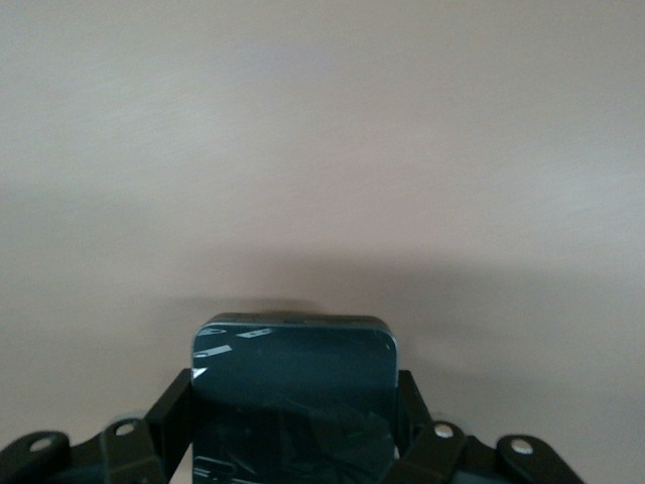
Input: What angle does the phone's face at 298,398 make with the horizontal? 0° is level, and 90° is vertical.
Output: 5°
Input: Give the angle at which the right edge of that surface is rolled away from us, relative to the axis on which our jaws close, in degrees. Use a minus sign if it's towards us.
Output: -2
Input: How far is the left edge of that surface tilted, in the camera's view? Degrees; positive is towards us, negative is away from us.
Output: -6
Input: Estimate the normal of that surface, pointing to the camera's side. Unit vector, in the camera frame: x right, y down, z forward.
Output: x=-0.03, y=0.04, z=-1.00
